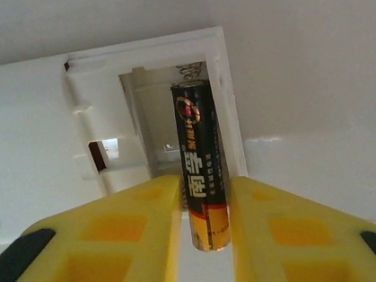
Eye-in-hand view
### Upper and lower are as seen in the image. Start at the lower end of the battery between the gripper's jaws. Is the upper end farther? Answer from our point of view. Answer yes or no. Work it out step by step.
Ends: upper (x=191, y=80); lower (x=212, y=250)
Axis, lower to upper (right, down, forward): (-0.13, -0.92, -0.36)
Result: No.

